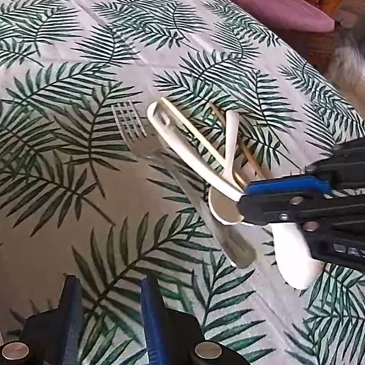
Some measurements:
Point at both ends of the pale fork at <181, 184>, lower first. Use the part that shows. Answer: <250, 265> and <110, 106>
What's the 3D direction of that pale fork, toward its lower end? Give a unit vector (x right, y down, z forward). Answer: (0.63, 0.70, -0.33)
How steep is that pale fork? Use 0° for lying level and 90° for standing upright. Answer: 0 degrees
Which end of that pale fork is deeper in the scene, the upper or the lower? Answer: Upper
